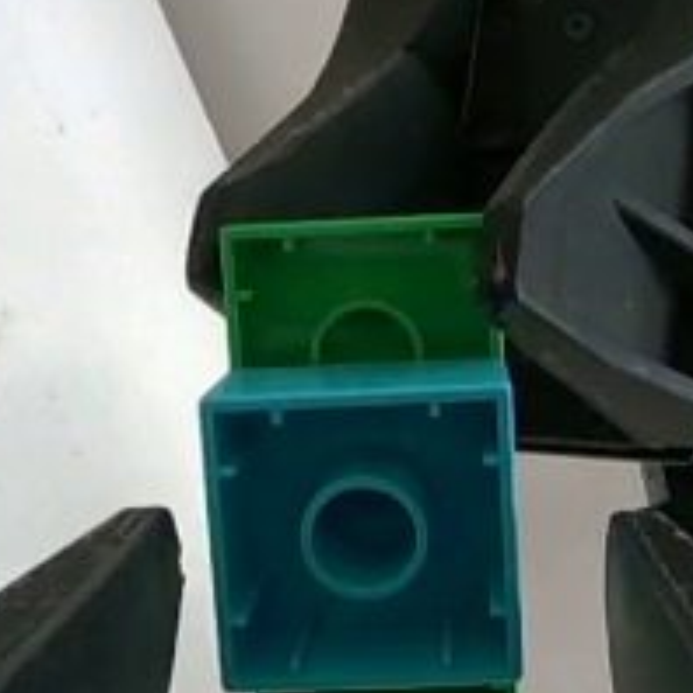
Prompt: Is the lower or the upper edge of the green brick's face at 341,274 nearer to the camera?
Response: The upper edge.

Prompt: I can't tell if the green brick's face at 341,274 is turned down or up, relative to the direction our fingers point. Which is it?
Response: Up.

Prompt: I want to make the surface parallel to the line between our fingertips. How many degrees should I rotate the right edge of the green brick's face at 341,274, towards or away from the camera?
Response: Turn it 2 degrees towards the camera.

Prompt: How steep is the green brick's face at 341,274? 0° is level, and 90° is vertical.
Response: 80 degrees.

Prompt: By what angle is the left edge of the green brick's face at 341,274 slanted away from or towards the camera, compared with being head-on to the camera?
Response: 3 degrees away from the camera.

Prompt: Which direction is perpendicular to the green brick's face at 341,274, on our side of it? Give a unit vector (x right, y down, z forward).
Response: x=-0.05, y=0.26, z=-0.97

